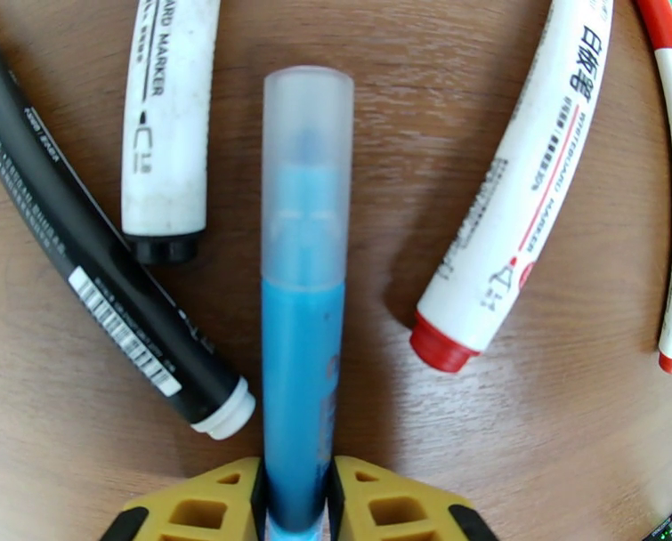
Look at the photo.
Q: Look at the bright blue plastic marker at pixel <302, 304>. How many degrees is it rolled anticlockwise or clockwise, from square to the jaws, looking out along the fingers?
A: Clockwise by 1°.
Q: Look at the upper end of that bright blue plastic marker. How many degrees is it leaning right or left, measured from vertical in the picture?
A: Right by 2°.
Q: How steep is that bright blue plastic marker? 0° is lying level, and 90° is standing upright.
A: 1°.
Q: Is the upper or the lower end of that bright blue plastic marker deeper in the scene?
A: The lower end.
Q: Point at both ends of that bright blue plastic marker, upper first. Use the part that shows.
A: <310, 66> and <293, 539>
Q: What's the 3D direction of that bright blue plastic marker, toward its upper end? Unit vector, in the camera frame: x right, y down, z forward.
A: [0.06, -0.97, -0.24]
